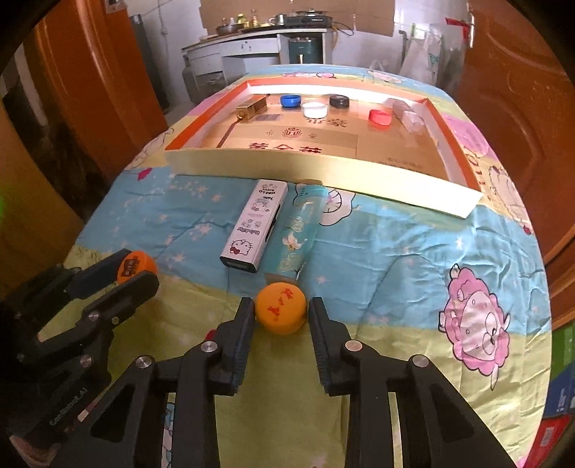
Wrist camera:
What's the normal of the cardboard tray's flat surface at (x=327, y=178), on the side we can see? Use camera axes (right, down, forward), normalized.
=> (-0.27, 0.81, -0.53)
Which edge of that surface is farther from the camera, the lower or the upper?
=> the lower edge
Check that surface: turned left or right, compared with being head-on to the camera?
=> left
